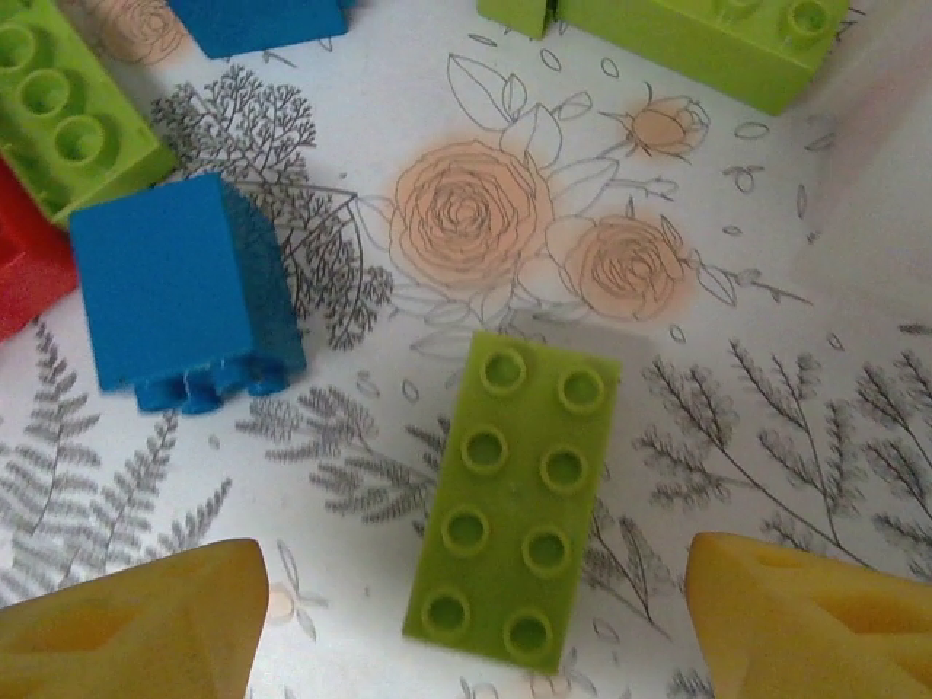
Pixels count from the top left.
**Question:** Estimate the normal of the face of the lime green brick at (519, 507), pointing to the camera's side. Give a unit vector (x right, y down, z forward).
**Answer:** [-0.06, -0.16, -0.99]

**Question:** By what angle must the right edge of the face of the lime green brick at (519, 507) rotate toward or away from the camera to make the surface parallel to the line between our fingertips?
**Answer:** turn it away from the camera by 3 degrees

